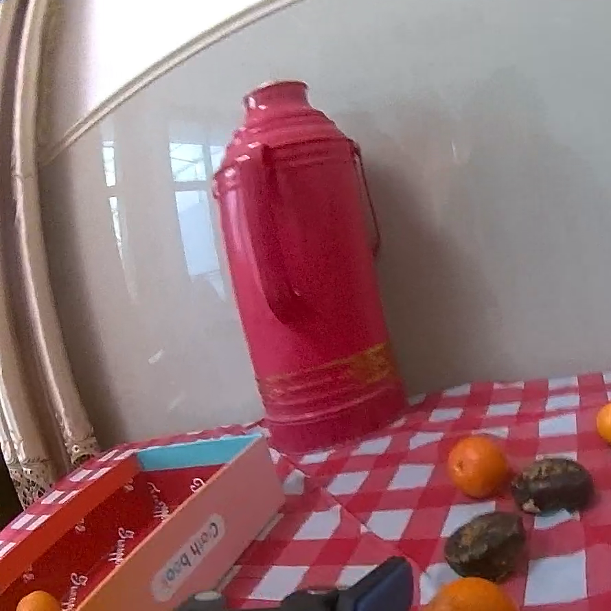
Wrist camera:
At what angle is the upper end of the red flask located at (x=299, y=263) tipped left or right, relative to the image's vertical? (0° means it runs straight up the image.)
10° left

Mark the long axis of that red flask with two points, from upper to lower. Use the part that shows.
(x=275, y=82) and (x=342, y=442)

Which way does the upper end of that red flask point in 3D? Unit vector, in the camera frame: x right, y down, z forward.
x=-0.23, y=-0.97, z=-0.09

